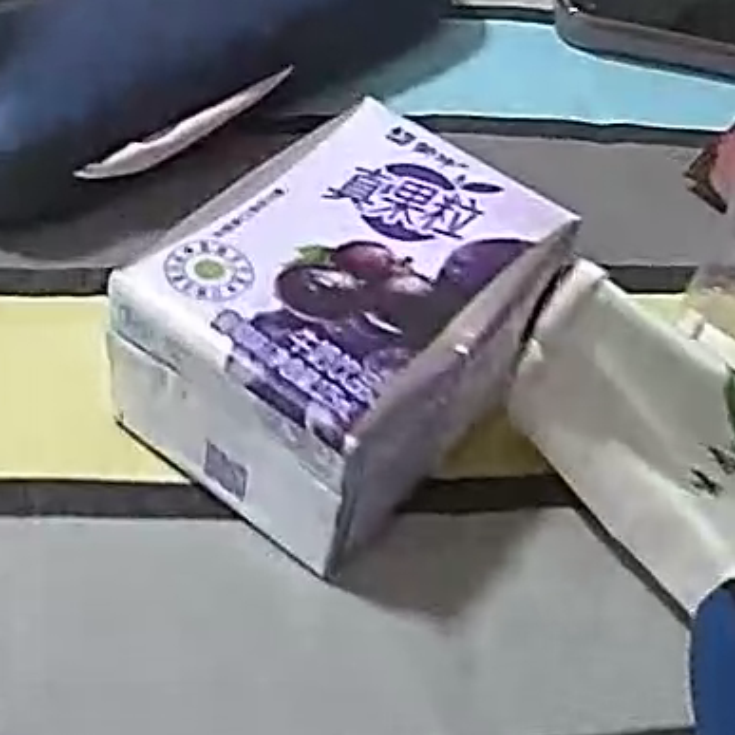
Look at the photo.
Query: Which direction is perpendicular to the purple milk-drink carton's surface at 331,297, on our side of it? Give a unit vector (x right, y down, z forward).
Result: x=0.17, y=-0.62, z=-0.77
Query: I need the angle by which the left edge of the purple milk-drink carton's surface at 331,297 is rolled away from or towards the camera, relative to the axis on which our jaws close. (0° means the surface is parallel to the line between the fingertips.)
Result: 7 degrees towards
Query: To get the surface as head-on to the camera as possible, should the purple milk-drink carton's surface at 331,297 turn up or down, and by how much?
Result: turn it 42 degrees down
